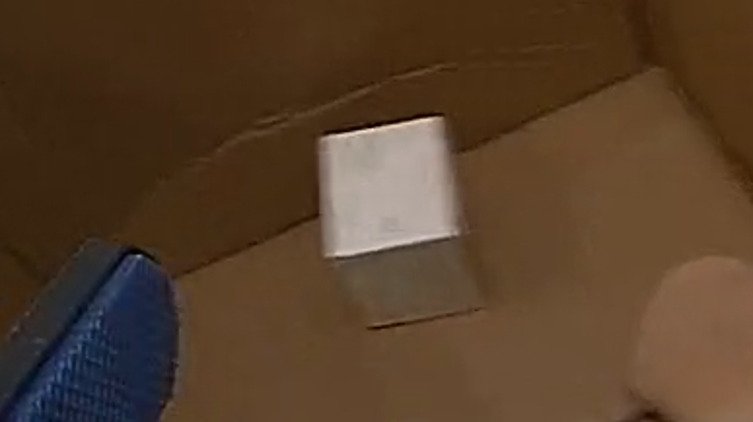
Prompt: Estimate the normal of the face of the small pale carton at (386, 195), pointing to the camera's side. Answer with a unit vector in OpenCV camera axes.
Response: [-0.27, -0.49, -0.83]

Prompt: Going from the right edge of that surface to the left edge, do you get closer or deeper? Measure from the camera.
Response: deeper

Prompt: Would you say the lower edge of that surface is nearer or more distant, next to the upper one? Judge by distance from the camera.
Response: nearer

